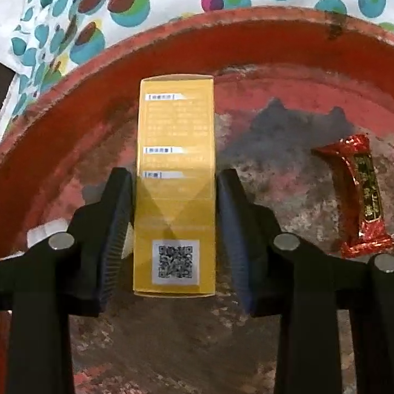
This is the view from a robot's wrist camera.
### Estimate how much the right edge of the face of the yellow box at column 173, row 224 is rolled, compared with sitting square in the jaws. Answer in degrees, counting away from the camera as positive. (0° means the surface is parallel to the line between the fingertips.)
-5

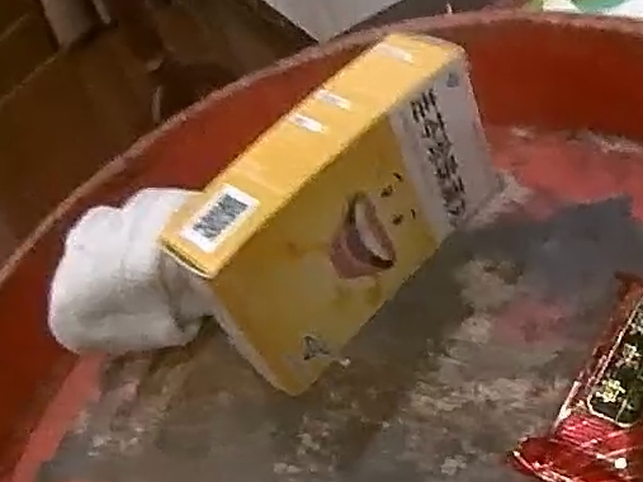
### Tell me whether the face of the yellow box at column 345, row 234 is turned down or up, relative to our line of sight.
down

